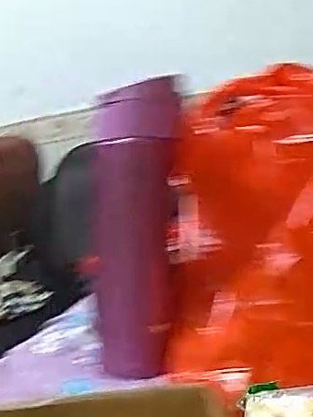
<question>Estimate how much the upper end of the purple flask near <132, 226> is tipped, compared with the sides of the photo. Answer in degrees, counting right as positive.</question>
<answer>1</answer>
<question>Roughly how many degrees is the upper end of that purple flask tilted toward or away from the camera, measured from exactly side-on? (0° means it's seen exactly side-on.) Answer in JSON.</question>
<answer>{"direction": "toward", "degrees": 4}</answer>
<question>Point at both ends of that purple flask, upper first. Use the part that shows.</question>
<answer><141, 75> and <135, 379></answer>
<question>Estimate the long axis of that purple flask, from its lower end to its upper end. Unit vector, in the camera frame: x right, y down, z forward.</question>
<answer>[0.01, -1.00, -0.03]</answer>
